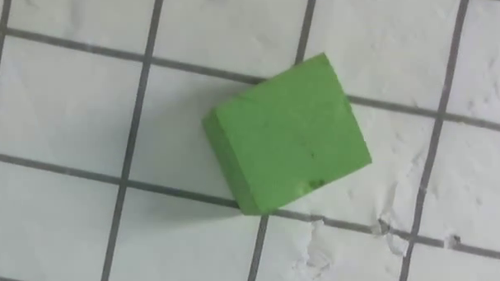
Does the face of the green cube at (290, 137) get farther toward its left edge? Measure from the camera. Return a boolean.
False
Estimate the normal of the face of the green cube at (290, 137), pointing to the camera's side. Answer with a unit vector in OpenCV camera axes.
(0.17, -0.11, -0.98)
